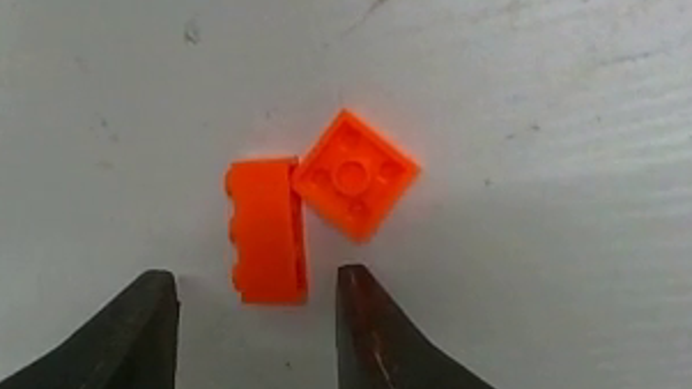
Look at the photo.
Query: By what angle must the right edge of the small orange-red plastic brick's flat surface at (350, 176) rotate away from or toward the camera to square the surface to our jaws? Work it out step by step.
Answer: Normal (right, down, forward): [-0.18, 0.09, -0.98]
Line between the fingertips: [1.00, -0.01, 0.06]
Result: turn it 14 deg away from the camera
